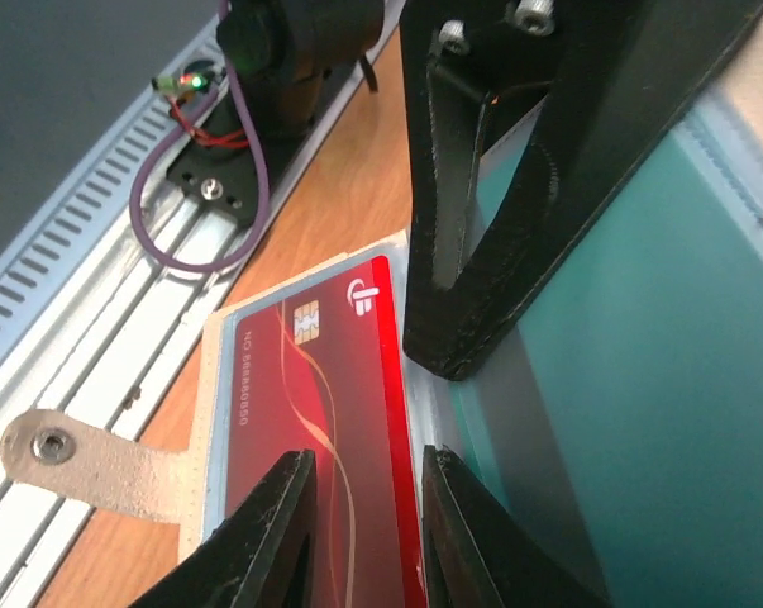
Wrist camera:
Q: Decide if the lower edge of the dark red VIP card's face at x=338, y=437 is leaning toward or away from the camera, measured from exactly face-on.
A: Toward the camera.
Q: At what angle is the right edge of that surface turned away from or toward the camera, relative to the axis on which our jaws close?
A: Toward the camera by 34°.
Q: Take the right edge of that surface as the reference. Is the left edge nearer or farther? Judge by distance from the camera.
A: Farther.
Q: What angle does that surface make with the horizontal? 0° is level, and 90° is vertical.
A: 51°.
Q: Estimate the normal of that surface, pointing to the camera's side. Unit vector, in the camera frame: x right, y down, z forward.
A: [-0.54, -0.43, -0.72]
